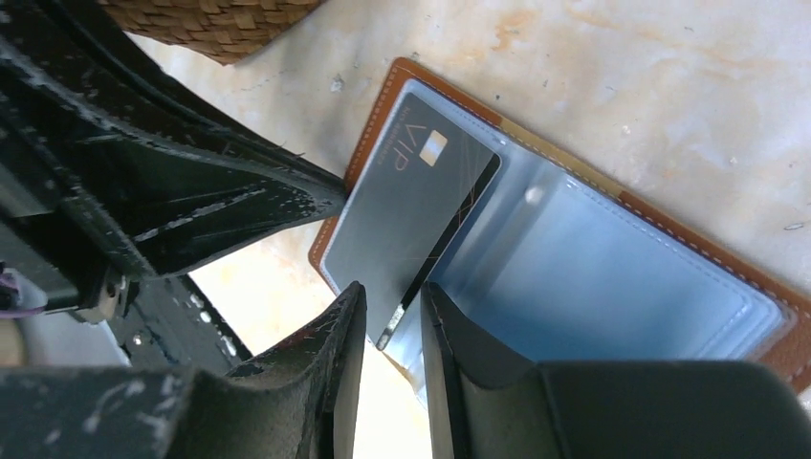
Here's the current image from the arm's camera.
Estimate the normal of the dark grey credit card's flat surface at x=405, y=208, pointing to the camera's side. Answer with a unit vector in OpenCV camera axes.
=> x=-0.68, y=-0.03, z=-0.73
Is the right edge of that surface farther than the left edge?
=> No.
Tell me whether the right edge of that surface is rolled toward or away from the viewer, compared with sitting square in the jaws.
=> Toward.
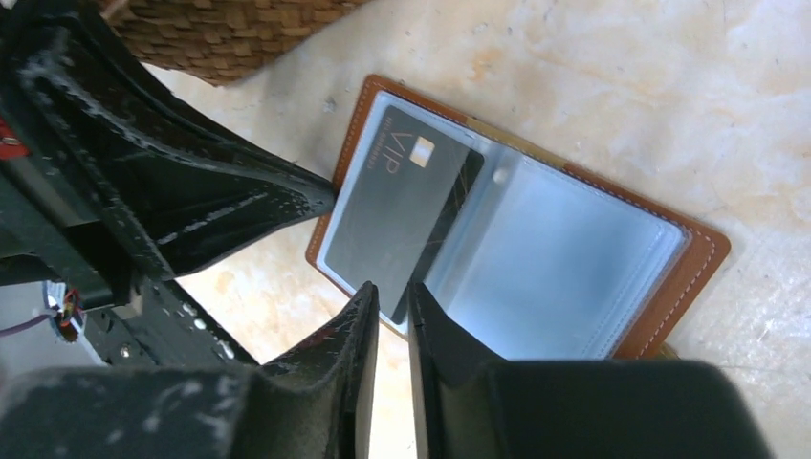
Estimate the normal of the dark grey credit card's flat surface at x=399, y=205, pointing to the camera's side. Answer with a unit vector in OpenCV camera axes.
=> x=-0.54, y=0.05, z=-0.84
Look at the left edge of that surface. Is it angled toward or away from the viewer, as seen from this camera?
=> Away.
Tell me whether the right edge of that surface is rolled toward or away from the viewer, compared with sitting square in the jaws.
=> Toward.
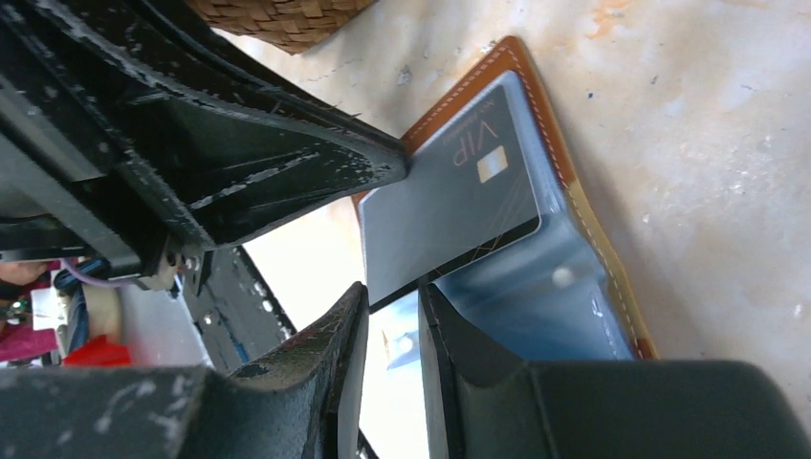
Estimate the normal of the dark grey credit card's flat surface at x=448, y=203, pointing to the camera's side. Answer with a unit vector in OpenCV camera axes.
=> x=-0.76, y=-0.22, z=-0.61
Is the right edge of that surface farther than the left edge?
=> No.
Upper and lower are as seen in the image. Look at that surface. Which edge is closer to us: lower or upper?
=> Lower.
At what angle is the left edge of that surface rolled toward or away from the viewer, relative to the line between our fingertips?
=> 50° away.
